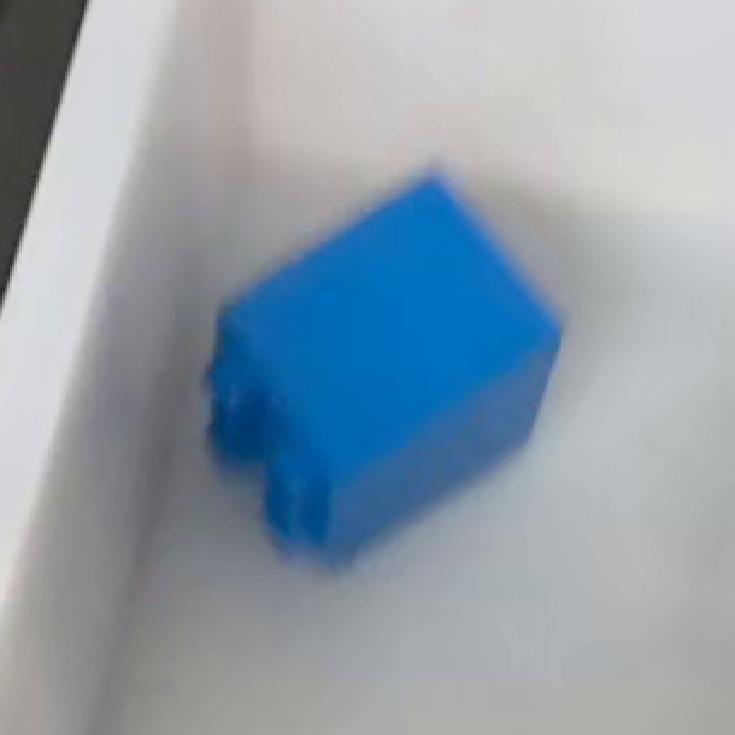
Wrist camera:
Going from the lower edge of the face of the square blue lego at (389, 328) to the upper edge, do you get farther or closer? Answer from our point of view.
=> farther
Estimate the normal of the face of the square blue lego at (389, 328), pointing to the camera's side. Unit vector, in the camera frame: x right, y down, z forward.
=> [0.09, -0.46, -0.88]
